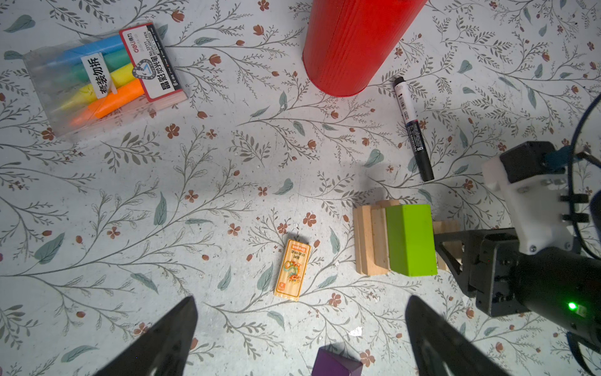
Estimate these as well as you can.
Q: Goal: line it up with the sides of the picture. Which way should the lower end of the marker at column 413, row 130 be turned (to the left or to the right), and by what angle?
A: Turn it left by 17°
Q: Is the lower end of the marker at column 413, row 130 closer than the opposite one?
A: Yes
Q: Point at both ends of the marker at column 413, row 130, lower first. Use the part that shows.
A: column 428, row 180 and column 398, row 77
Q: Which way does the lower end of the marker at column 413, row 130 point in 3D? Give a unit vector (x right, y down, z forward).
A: [0.24, 0.96, -0.10]
